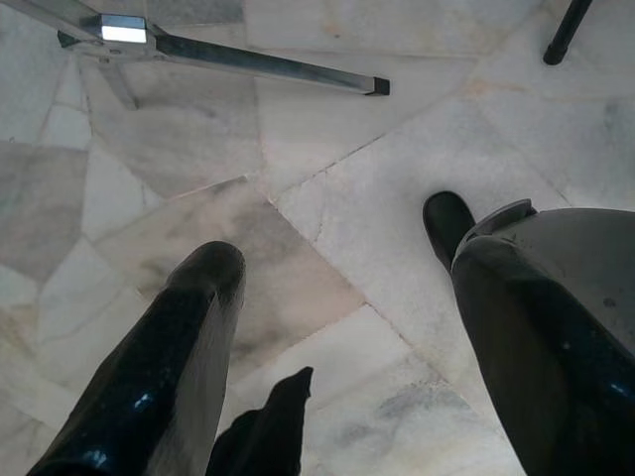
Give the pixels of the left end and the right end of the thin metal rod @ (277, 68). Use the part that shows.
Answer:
(156, 45) and (389, 89)
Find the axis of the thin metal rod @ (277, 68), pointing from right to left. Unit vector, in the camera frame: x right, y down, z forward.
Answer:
[-0.70, 0.15, -0.69]
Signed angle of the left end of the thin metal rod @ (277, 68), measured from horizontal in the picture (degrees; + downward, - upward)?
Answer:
-11
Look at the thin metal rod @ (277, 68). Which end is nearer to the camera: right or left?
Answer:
Left
